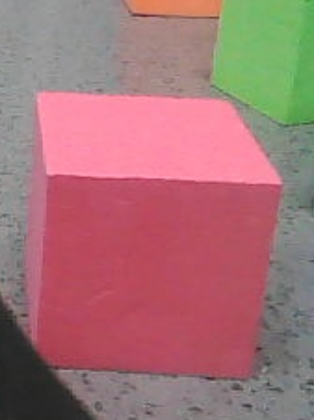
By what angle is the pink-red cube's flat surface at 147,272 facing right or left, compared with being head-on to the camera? right by 7°
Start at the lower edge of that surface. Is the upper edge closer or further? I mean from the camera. closer
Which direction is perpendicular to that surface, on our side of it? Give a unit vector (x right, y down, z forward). x=0.12, y=0.45, z=-0.88
